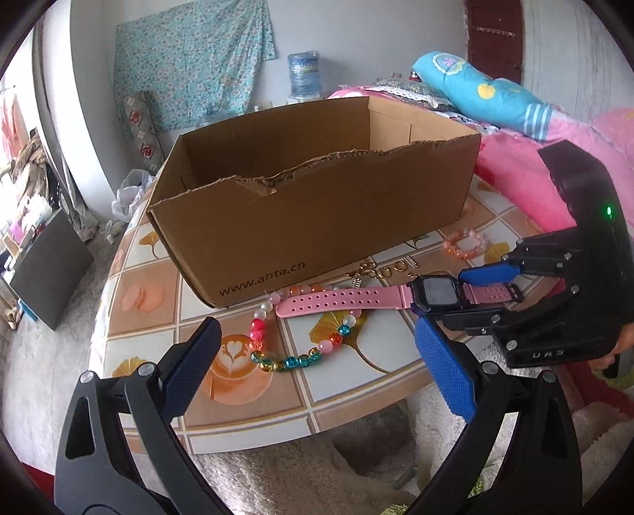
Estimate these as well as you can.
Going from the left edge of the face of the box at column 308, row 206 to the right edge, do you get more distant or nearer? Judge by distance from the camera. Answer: More distant
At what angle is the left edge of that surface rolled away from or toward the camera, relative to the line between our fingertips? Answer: Toward by 23°
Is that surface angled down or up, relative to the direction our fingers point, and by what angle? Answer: Down by 29°
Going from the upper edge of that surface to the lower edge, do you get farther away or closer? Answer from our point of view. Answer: Farther away
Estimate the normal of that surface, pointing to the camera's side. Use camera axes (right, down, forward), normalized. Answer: (0.39, 0.66, -0.64)
